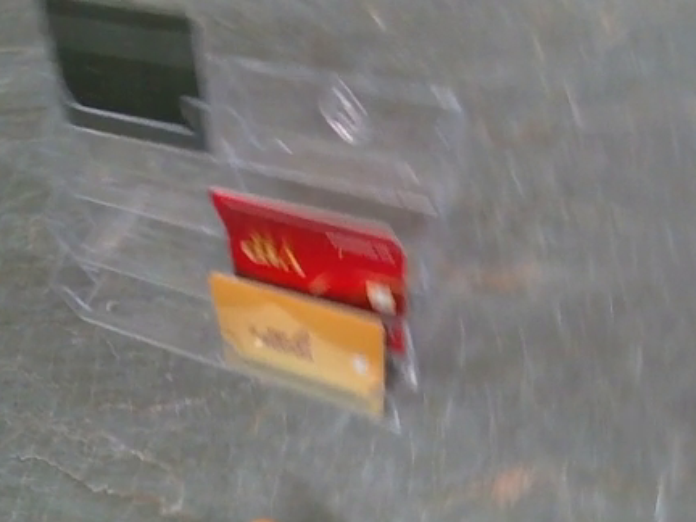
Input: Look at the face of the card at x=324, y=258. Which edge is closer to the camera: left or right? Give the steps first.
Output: Normal (right, down, forward): (-0.47, 0.45, -0.76)
Result: Right.
